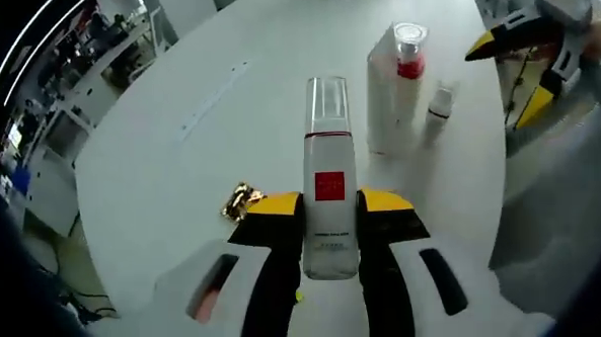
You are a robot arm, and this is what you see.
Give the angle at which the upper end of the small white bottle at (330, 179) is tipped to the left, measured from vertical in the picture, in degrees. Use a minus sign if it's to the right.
0
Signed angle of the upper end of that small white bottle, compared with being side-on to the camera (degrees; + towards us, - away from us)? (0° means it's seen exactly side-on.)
-11
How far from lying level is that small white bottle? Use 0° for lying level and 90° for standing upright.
13 degrees
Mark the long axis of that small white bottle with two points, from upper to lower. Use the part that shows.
(329, 77) and (328, 279)
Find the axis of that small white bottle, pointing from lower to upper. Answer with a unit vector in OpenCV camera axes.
(0.05, -0.98, 0.20)
